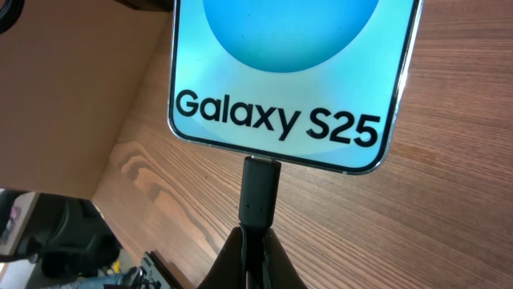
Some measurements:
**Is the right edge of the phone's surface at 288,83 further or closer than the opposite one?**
closer

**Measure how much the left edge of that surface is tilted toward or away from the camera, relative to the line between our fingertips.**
16° away

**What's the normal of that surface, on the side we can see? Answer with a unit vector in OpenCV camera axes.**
(-0.28, 0.12, -0.95)

